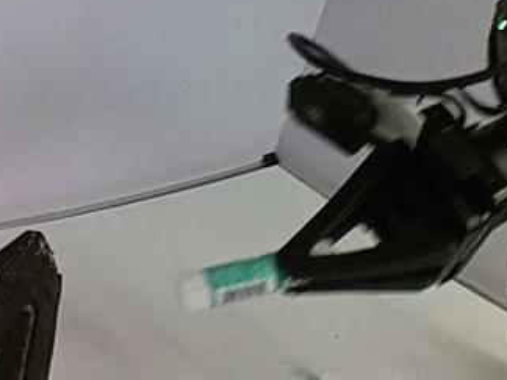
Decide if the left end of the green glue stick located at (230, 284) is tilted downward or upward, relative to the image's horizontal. Down.
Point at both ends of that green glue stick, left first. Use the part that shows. (178, 297) and (282, 270)
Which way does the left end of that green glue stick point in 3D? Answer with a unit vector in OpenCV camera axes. (-0.96, 0.26, -0.08)
